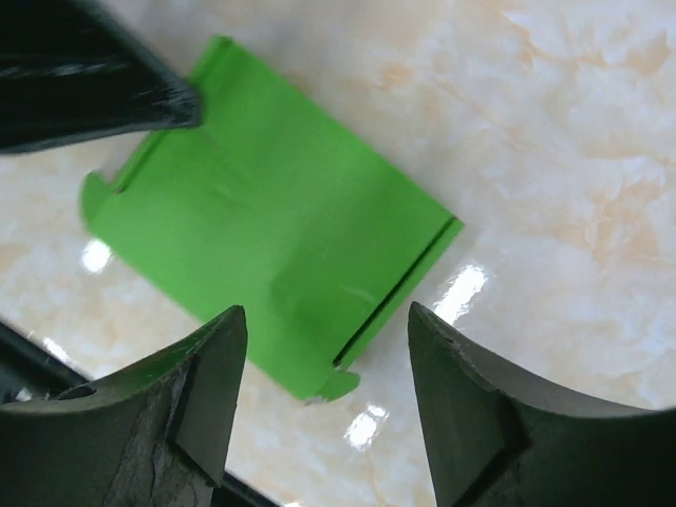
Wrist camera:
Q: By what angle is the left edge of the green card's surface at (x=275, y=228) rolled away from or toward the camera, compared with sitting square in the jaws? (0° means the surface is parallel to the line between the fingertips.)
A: 4 degrees away
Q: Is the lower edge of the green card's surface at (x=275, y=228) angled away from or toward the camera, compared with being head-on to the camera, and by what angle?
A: 2 degrees away
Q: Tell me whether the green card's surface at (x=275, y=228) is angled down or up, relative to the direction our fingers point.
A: up
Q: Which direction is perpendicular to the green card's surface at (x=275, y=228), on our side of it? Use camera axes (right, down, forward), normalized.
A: [-0.06, 0.09, -0.99]
